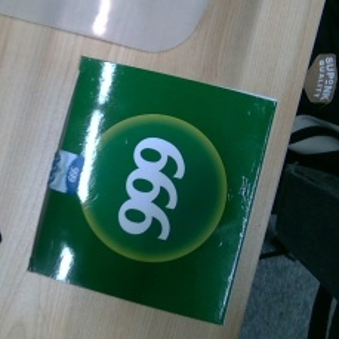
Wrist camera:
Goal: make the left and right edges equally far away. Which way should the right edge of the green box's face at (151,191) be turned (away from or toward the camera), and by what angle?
Turn it toward the camera by 4 degrees
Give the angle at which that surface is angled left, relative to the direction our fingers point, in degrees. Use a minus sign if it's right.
5
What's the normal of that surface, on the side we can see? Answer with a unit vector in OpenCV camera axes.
(0.12, -0.01, -0.99)
